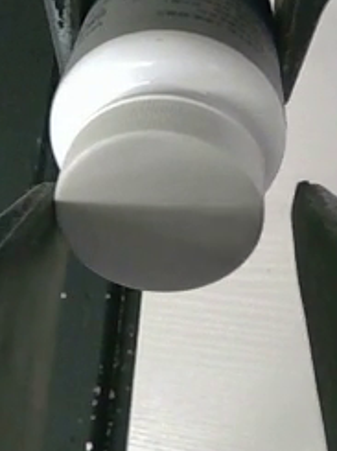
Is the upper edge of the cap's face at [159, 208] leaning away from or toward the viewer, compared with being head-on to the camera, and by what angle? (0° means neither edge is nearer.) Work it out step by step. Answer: Normal (right, down, forward): (-0.07, 0.62, -0.78)
Result: 37° toward the viewer
